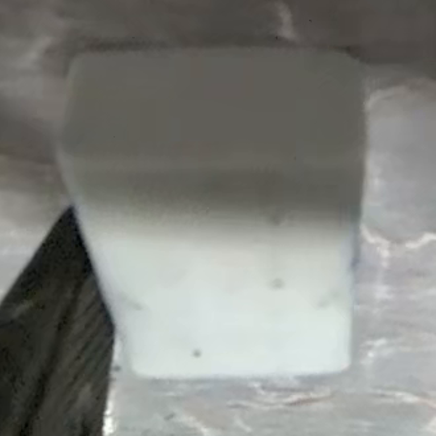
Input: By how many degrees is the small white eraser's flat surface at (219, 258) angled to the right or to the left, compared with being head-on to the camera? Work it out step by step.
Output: Normal (right, down, forward): (-0.02, 0.88, -0.47)
Result: 2° to the left
